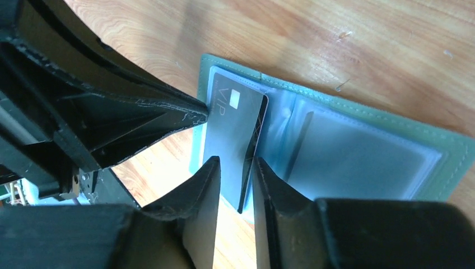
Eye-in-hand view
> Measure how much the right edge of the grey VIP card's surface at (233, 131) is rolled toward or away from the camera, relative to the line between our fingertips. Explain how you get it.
Normal (right, down, forward): x=-0.65, y=0.20, z=-0.73
Line between the fingertips: x=1.00, y=-0.01, z=-0.01
Result: toward the camera by 40 deg
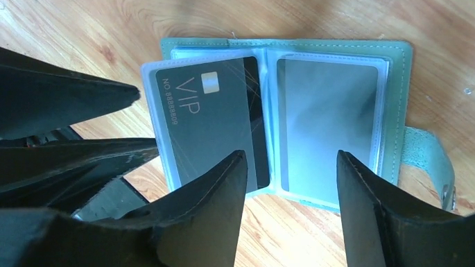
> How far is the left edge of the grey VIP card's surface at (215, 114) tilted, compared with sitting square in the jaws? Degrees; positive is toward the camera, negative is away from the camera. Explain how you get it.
Normal (right, down, forward): x=0.30, y=0.31, z=-0.90
Line between the fingertips: x=0.98, y=0.00, z=-0.19
Result: 28
